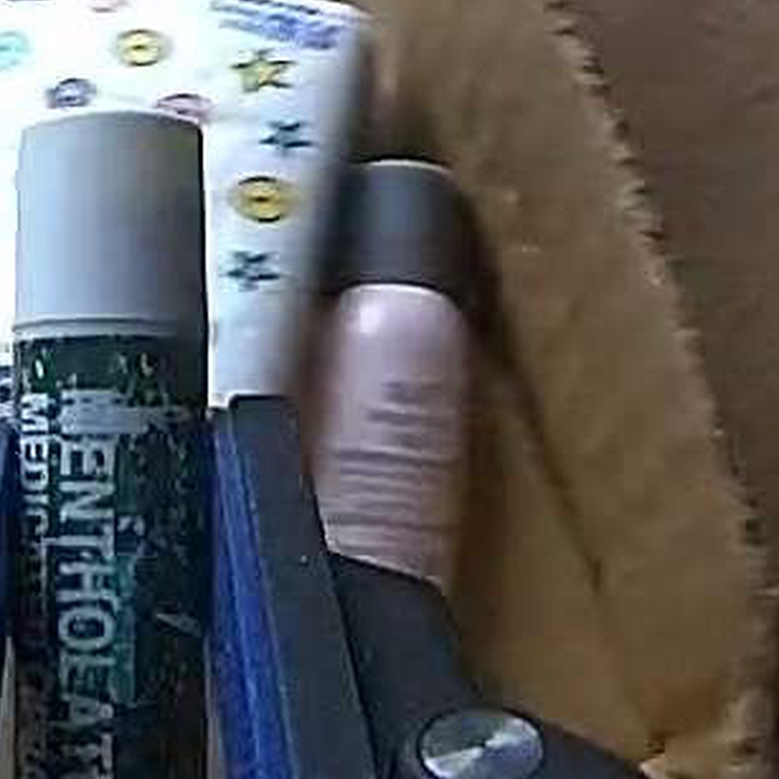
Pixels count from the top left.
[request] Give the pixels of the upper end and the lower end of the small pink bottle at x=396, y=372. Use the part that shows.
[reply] x=410, y=160 and x=378, y=582
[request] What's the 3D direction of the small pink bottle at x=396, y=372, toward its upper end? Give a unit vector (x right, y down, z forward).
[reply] (0.07, -0.94, 0.34)
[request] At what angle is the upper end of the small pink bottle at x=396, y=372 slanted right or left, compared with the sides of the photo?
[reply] right by 4°
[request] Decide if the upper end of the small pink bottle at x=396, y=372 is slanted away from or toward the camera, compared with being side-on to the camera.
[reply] away
